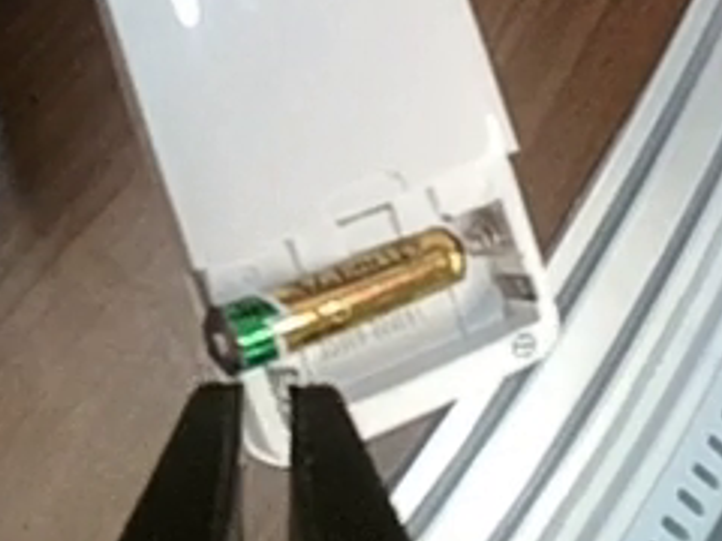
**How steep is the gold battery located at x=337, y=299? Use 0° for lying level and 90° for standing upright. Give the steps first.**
Ends: right x=462, y=243; left x=209, y=352
Axis, left to right (right, down, forward): x=0.85, y=-0.37, z=0.37
Up: x=0.46, y=0.08, z=-0.88
Result: 2 degrees

